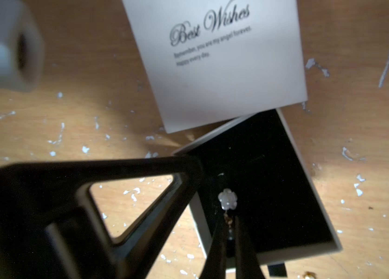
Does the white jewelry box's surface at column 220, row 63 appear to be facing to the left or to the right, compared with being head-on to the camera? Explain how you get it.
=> Normal (right, down, forward): x=-0.39, y=0.30, z=-0.87
Result: To the left
